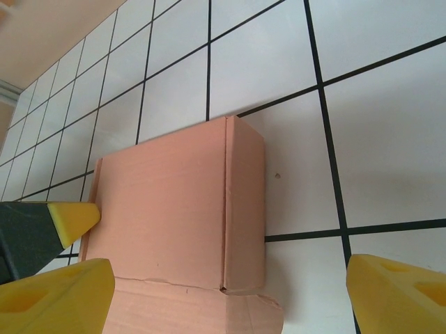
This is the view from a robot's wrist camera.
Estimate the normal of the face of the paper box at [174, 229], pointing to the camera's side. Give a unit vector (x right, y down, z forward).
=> x=-0.60, y=-0.28, z=-0.75
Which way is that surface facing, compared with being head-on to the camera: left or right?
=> Left.
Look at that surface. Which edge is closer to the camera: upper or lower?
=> The lower edge.
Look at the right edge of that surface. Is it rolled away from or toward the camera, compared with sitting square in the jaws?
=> Toward the camera.
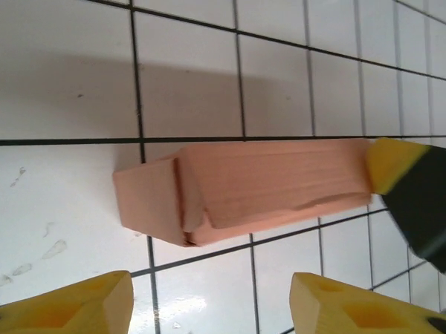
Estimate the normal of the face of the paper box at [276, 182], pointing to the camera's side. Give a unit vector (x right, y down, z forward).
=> x=0.49, y=-0.39, z=-0.78
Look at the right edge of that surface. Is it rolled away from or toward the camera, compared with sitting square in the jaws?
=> Away from the camera.
